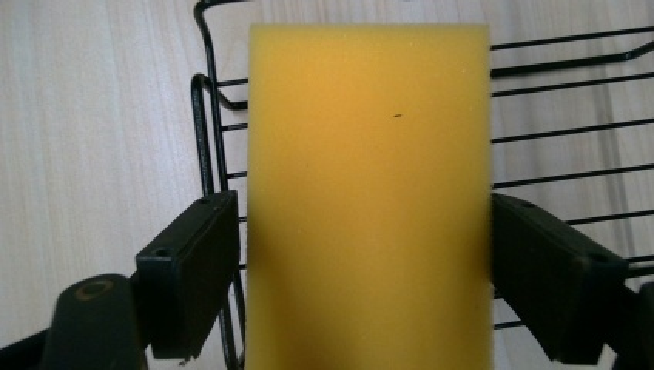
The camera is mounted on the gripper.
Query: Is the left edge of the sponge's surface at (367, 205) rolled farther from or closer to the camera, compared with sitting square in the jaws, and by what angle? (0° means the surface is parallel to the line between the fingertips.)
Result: 0°.
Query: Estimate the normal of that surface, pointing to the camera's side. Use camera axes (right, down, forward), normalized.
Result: (0.02, -0.02, -1.00)
